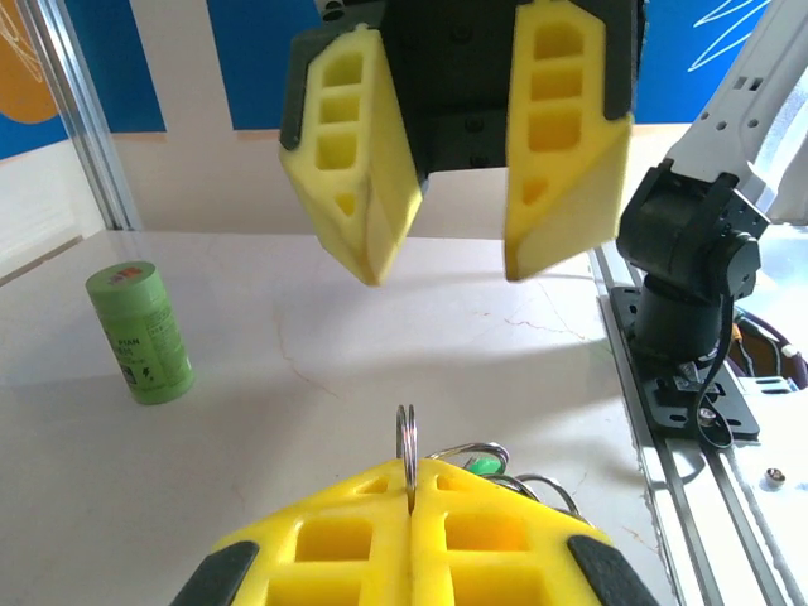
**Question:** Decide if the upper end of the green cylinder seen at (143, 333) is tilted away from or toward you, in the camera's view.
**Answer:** toward

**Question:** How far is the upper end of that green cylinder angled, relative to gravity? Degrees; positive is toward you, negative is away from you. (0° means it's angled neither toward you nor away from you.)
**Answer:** -2

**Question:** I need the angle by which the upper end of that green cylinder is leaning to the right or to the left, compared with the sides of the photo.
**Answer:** 20° left

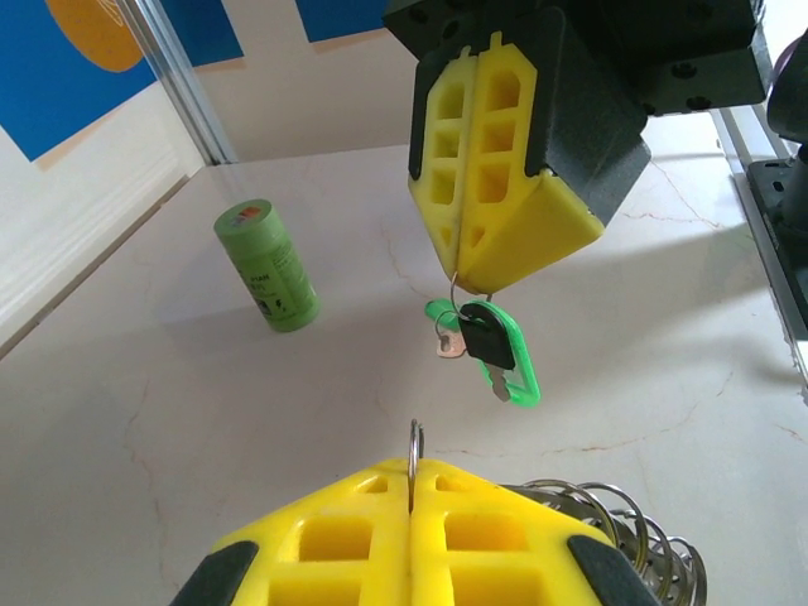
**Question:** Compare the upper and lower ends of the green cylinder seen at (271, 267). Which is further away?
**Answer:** lower

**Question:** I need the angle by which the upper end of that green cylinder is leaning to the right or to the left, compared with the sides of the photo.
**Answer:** 28° left

